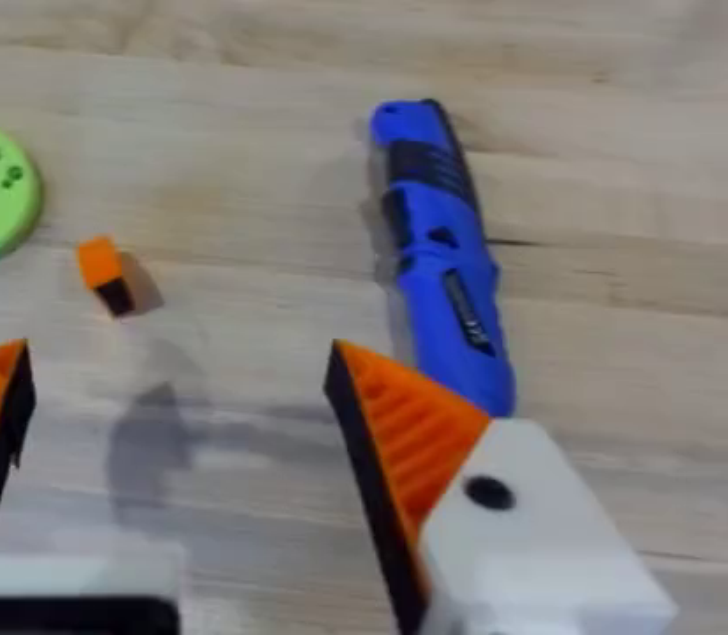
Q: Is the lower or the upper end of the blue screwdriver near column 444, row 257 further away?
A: Upper
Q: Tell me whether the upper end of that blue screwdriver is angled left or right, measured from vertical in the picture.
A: Left
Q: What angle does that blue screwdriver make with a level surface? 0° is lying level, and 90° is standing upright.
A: 4 degrees
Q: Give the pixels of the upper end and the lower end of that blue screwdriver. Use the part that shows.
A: column 410, row 94 and column 477, row 419
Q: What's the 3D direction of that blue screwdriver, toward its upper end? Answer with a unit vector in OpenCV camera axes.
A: [-0.16, -0.97, 0.18]
